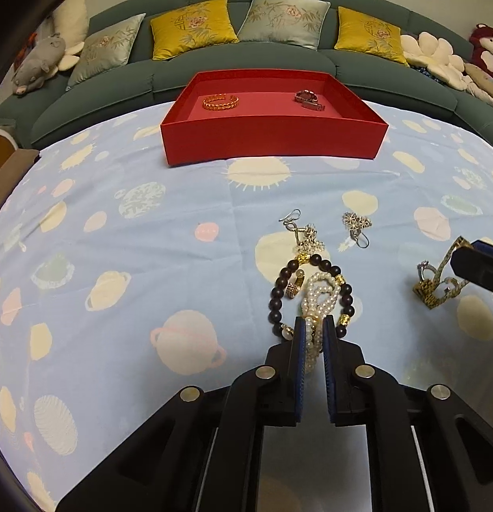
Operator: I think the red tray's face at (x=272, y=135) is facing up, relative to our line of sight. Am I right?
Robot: no
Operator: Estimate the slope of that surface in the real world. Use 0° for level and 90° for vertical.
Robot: 89°
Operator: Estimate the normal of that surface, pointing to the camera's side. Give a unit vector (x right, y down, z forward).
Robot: (0.09, 0.83, -0.55)
